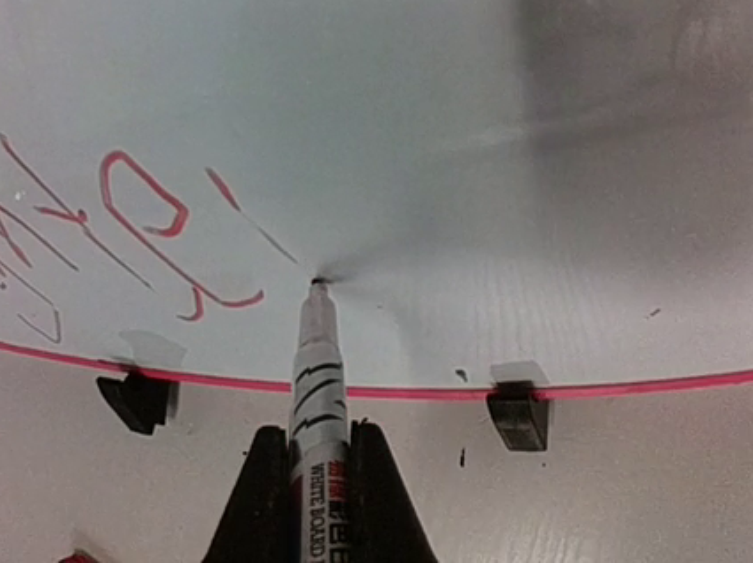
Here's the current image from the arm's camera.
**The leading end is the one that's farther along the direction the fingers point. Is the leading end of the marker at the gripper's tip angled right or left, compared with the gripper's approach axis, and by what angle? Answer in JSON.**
{"direction": "left", "degrees": 1}

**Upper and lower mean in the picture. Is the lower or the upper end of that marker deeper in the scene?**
Upper

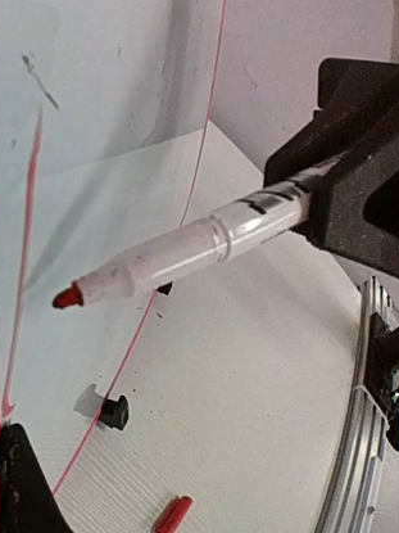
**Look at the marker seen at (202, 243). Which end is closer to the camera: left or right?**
Left

